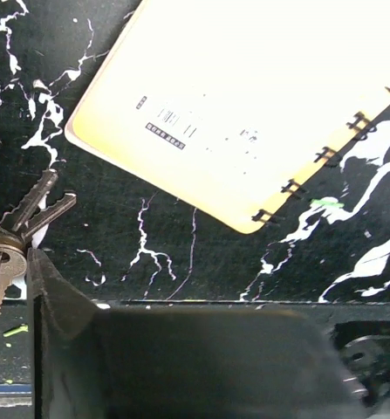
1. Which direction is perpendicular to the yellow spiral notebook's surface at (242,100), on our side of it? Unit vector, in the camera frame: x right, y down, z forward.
[0.35, 0.50, -0.80]
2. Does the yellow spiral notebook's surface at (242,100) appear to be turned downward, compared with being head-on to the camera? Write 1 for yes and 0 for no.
1
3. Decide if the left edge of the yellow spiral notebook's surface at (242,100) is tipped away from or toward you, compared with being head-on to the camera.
toward me
